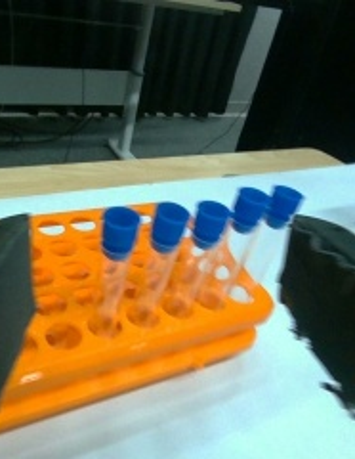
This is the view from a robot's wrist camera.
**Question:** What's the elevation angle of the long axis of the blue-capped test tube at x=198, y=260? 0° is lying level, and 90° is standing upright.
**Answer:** 85 degrees.

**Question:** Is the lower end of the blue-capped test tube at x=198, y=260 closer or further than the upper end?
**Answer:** Further.

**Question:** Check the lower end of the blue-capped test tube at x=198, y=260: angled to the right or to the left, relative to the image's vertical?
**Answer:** Left.

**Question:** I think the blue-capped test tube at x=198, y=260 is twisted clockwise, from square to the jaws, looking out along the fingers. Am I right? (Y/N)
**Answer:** Y

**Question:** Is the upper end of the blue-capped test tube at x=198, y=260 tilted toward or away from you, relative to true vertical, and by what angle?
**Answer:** Toward by 4 degrees.

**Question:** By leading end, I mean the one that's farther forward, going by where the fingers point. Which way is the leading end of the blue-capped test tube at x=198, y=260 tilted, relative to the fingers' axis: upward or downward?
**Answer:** Down.

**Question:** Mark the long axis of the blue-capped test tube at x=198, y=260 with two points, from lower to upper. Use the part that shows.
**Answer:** x=177, y=316 and x=219, y=204

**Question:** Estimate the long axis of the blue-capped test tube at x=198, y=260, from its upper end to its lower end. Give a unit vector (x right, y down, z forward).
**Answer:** [-0.24, 0.77, 0.59]

